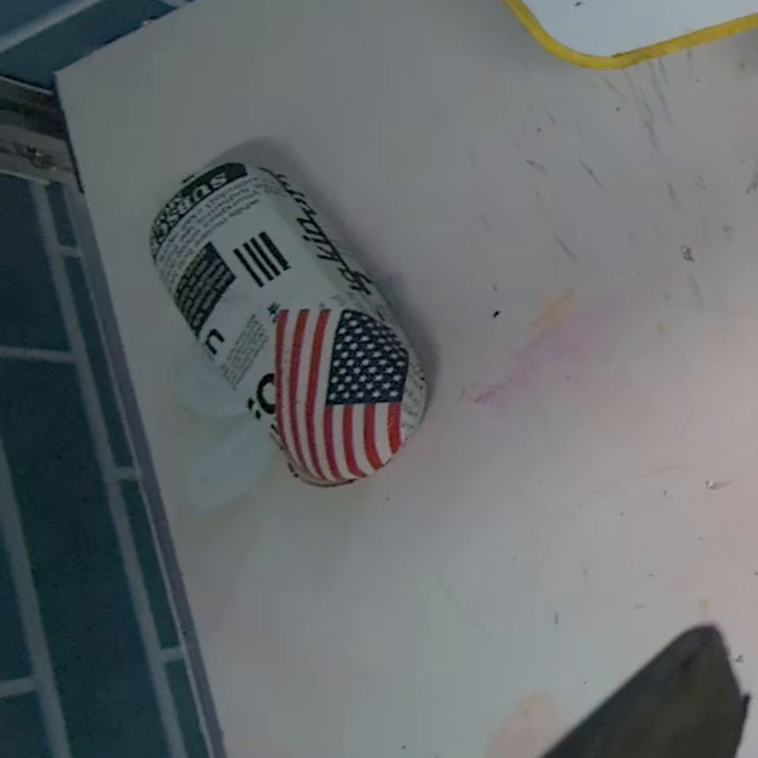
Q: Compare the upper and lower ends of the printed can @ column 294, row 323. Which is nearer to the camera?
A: Lower
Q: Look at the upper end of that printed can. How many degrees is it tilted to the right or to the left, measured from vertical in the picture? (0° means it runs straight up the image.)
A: Left by 33°
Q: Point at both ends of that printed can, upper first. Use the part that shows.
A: column 192, row 168 and column 387, row 464
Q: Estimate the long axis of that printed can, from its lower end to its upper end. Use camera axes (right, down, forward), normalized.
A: x=-0.44, y=-0.76, z=0.48
